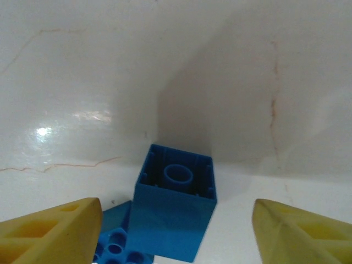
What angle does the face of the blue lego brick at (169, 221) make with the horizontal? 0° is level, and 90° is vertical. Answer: 2°
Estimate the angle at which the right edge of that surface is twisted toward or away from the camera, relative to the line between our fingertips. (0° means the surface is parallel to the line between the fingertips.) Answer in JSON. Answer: {"direction": "toward", "degrees": 5}
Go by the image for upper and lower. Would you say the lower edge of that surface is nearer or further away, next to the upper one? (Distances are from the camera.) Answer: further away
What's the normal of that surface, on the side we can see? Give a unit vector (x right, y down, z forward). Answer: (-0.10, 0.40, -0.91)
